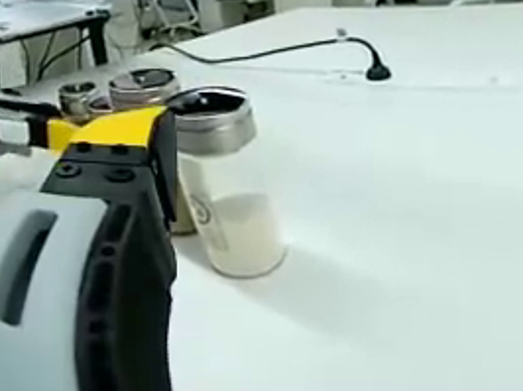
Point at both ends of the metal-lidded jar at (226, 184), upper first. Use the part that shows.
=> (209, 88) and (251, 277)
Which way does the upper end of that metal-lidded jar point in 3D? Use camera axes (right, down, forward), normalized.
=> (-0.12, -0.84, -0.53)
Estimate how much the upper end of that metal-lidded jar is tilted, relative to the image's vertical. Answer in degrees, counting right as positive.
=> -13
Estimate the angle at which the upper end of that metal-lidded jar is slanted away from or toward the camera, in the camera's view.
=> 32° toward
